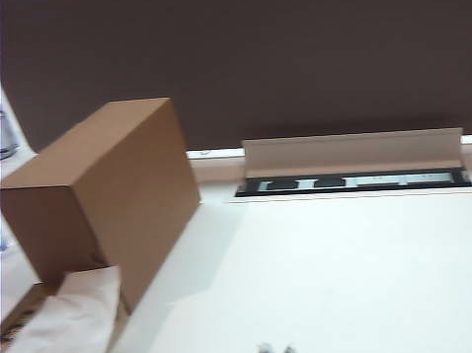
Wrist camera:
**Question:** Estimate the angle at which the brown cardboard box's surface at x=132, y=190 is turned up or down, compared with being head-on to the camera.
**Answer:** Up by 4°

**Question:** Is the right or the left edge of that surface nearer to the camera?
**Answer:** Left

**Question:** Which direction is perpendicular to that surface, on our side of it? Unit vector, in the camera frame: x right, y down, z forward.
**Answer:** [0.94, -0.05, -0.34]

